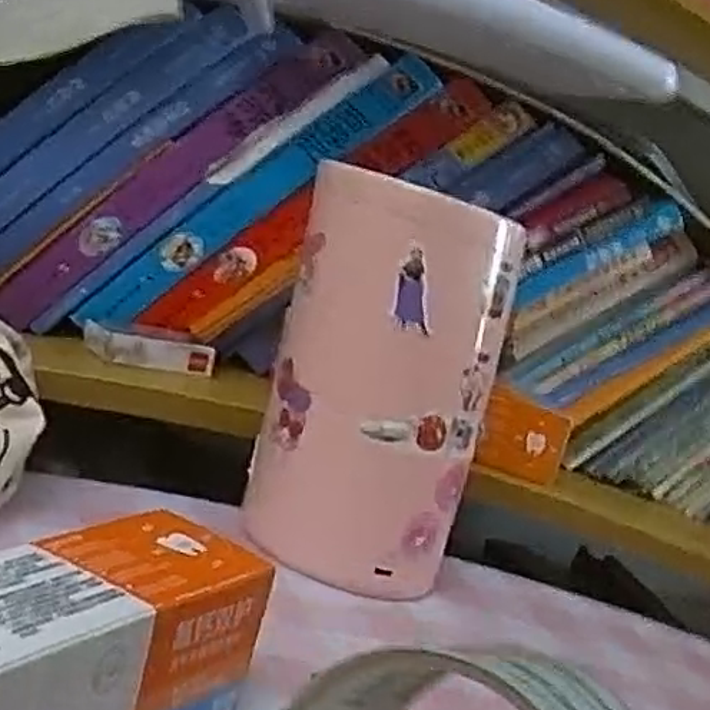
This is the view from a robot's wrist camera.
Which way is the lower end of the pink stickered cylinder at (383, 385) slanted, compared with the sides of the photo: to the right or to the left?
left
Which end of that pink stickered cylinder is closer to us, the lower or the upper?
upper
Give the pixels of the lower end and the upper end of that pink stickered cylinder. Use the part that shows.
(332, 584) and (423, 187)
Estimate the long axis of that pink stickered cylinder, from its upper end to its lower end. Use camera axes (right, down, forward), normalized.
x=-0.26, y=0.96, z=0.15
